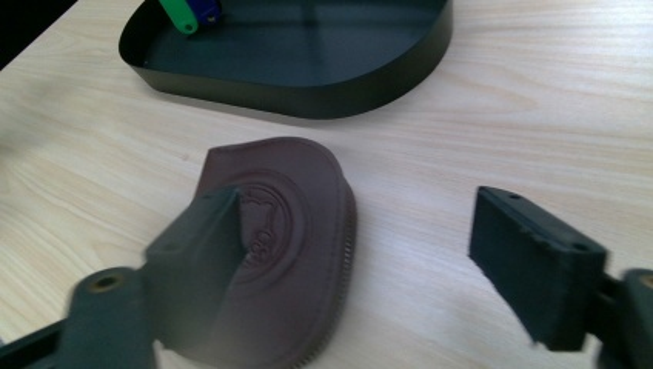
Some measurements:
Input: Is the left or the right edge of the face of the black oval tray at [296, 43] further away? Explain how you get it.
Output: Normal (right, down, forward): [-0.31, -0.47, -0.82]
Result: the left edge
